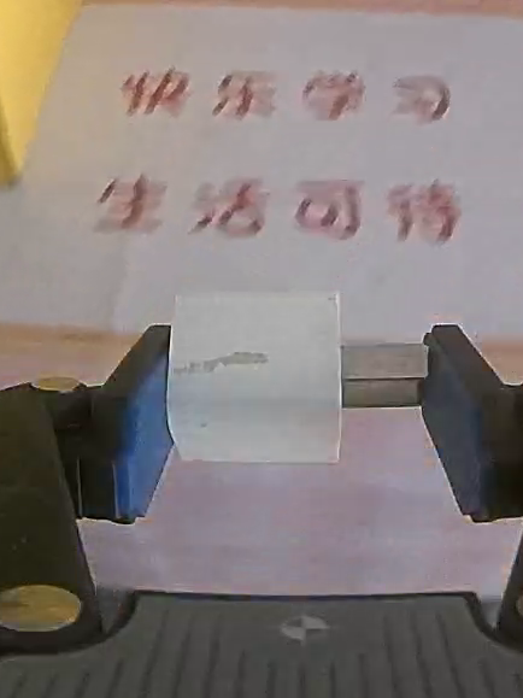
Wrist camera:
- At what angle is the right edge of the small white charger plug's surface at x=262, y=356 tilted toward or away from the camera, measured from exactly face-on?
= 2° toward the camera
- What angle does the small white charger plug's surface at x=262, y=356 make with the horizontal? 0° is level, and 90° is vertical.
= 5°
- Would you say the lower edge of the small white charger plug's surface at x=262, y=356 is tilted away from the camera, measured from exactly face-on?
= no
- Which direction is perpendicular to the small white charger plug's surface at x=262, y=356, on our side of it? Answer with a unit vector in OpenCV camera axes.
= (-0.03, -0.46, -0.89)
